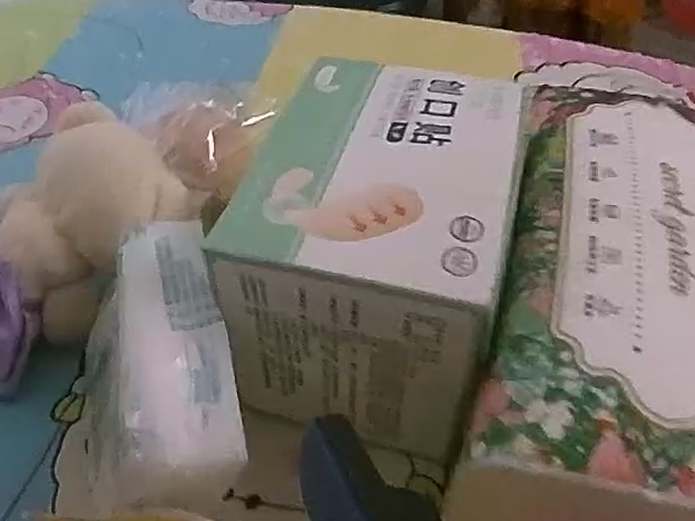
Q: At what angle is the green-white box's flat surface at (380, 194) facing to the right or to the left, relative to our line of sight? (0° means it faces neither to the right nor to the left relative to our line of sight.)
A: 3 degrees to the left
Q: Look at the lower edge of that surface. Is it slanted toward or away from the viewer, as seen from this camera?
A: toward the viewer
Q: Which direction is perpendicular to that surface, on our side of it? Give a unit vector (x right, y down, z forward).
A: (-0.06, -0.68, -0.73)
